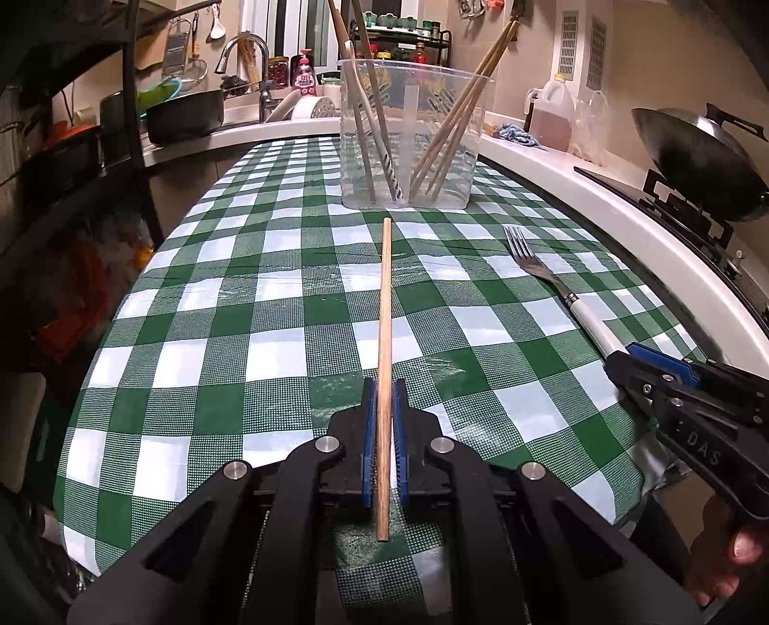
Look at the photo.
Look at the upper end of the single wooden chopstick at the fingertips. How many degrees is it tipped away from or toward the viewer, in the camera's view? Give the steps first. Ends: upper <387, 217>; lower <381, 541>
Axis, lower to upper (right, down, forward): [0.01, -0.66, 0.75]
Result: away by 51 deg
